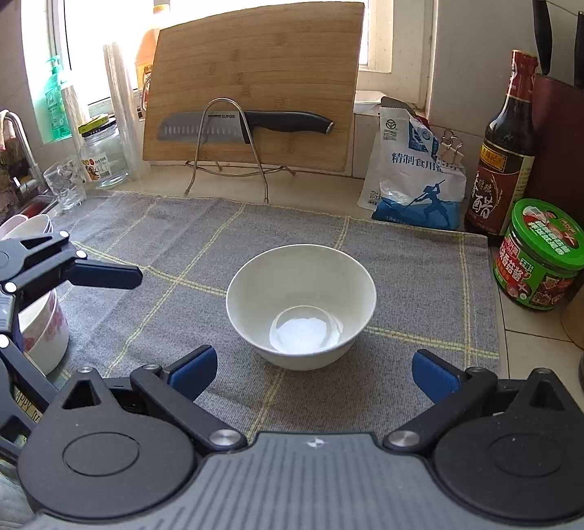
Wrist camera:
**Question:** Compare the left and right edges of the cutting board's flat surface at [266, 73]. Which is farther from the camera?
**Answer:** The left edge.

